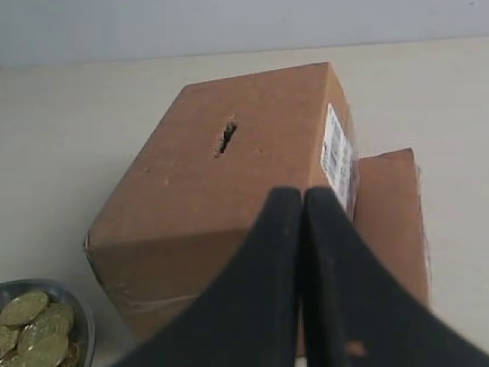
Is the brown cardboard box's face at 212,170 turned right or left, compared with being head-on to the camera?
Left.
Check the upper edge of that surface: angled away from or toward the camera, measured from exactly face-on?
Away from the camera.
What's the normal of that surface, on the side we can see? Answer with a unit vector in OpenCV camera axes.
x=-0.30, y=-0.78, z=-0.55
